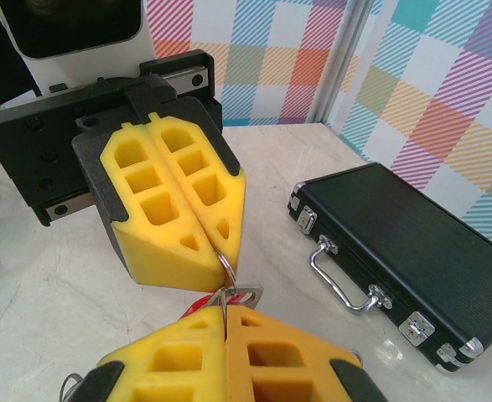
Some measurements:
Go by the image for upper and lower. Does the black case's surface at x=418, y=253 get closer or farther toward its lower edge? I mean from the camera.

Closer

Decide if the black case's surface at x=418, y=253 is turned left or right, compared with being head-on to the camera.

Right

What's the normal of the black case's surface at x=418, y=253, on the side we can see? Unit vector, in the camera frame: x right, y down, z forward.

x=0.19, y=-0.75, z=-0.63

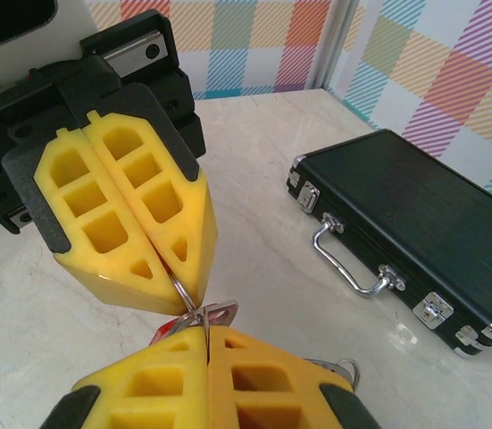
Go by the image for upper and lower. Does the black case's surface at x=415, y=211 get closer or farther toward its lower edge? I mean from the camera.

Closer

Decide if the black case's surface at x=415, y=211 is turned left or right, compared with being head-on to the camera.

Right

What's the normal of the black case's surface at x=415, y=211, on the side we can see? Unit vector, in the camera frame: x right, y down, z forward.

x=0.16, y=-0.70, z=-0.70

